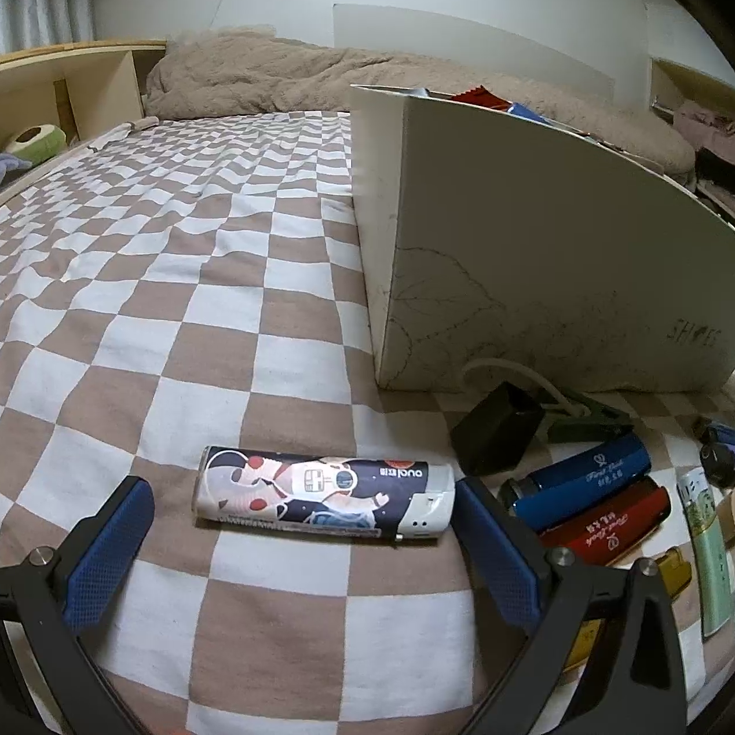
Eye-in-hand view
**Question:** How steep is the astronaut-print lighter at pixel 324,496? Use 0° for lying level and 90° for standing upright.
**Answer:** 1°

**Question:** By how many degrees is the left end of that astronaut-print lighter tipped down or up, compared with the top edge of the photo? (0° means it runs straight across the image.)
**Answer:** 5° up

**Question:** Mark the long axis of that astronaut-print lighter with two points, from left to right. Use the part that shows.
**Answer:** 195,479 and 453,503

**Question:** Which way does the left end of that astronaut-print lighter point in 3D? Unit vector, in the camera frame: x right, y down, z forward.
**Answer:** [-0.99, -0.09, -0.12]

